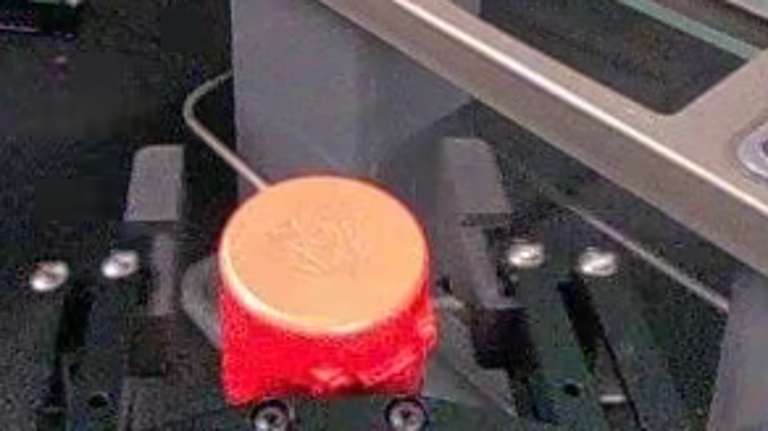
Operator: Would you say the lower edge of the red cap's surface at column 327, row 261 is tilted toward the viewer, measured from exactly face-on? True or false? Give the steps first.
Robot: Normal (right, down, forward): x=0.04, y=-0.77, z=-0.64
Result: True
